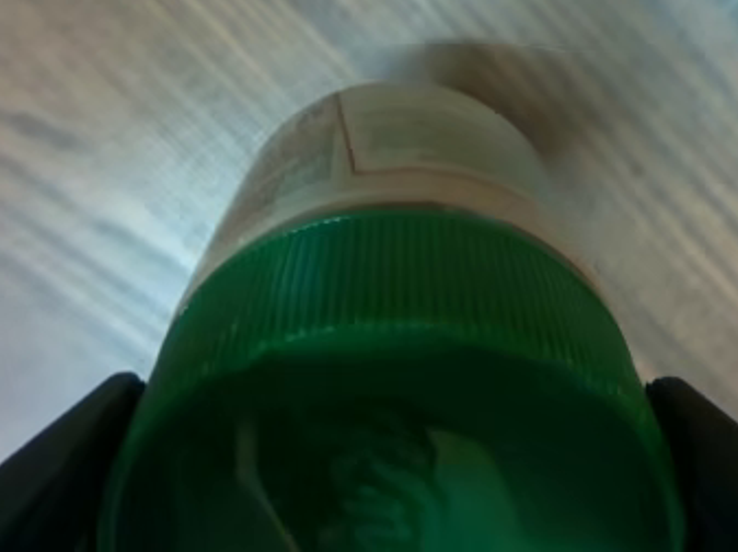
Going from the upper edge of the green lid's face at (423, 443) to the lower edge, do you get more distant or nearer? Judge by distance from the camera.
more distant
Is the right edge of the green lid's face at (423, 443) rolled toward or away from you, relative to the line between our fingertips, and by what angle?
away by 2 degrees
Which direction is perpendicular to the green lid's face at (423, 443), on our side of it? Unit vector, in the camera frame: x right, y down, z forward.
x=-0.04, y=0.41, z=-0.91
